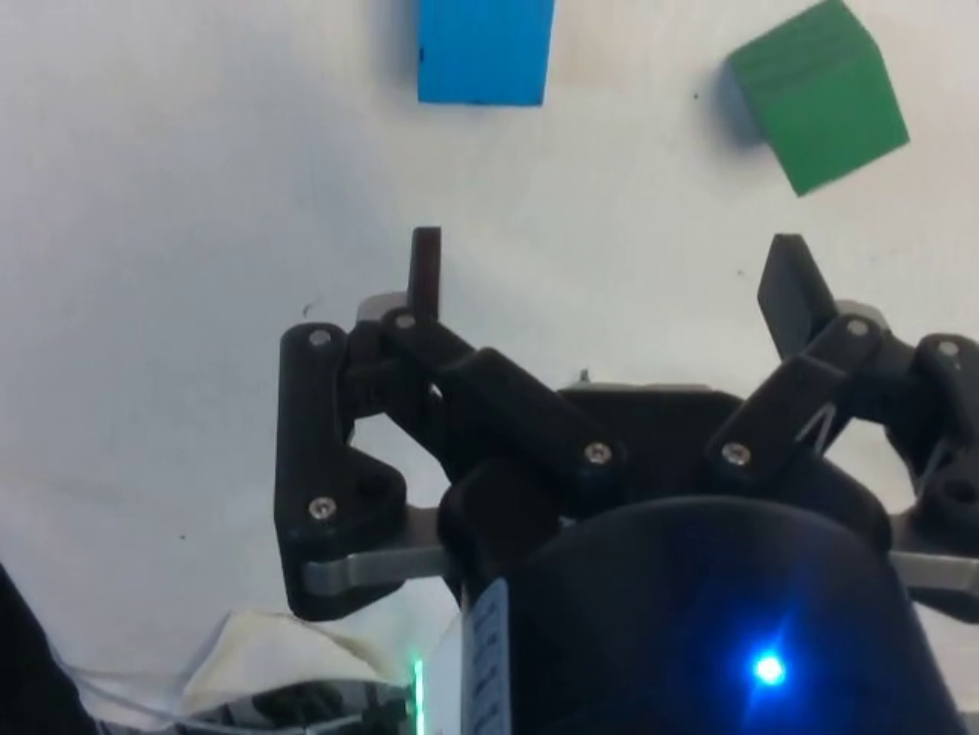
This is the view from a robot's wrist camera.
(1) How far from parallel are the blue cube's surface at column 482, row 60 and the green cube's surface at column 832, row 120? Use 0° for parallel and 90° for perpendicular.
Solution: 5 degrees.
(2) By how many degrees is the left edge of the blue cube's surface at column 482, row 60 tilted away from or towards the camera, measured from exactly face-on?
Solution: Towards by 2 degrees.
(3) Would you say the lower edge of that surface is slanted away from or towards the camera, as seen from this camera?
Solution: Away.
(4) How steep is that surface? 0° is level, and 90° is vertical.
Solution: 1 degree.
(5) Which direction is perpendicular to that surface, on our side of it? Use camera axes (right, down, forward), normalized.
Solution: (0.03, 0.64, -0.77)
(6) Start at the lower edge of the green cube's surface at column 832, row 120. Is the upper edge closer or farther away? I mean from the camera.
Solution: Closer.
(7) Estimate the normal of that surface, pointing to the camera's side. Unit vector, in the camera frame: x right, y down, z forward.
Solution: (-0.05, 0.64, -0.76)
